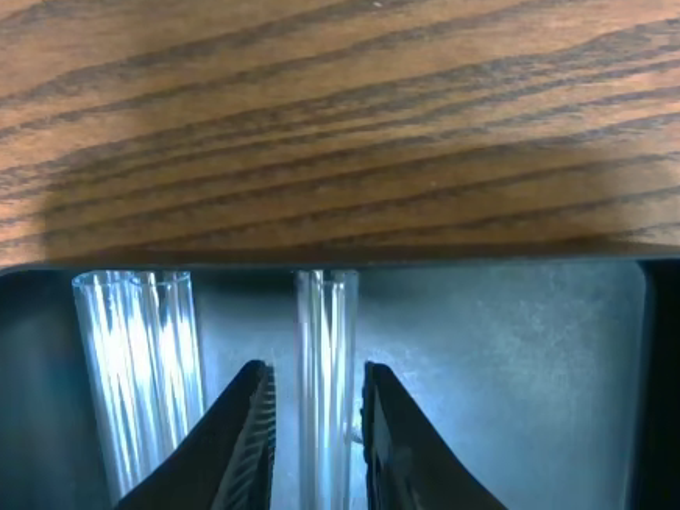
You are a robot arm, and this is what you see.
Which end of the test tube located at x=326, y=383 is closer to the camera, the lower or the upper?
Upper
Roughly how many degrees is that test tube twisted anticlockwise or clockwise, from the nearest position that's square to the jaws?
Clockwise by 2°
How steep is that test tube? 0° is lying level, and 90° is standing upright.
0°
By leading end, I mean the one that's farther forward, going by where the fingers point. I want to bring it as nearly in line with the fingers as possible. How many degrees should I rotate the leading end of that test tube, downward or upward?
Turn it down by 67°
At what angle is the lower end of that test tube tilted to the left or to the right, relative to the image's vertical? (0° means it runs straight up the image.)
Left by 1°
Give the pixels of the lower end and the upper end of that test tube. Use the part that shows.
x=323, y=509 and x=329, y=270
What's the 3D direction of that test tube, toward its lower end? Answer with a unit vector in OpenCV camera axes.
[-0.03, 0.97, 0.23]
